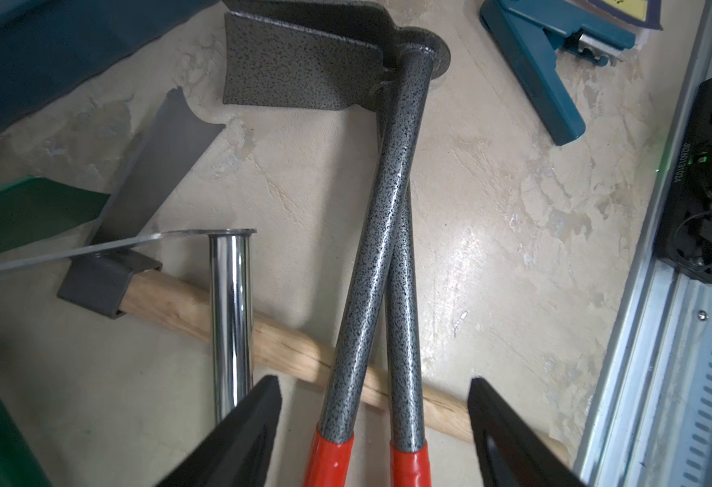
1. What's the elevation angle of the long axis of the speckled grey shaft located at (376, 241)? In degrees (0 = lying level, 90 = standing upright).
4 degrees
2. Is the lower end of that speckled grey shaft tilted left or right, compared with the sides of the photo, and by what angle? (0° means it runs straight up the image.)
left by 11 degrees
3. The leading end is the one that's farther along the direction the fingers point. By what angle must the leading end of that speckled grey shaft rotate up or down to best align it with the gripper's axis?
turn it down by 61 degrees
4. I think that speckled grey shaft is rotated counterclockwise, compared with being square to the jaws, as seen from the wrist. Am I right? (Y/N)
N
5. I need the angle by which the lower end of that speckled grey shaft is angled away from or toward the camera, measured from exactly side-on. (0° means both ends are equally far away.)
toward by 2 degrees
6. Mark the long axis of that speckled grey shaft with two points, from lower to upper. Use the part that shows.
(335, 443) and (416, 45)
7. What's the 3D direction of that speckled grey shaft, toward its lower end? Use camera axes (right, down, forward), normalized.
x=-0.21, y=0.98, z=0.00
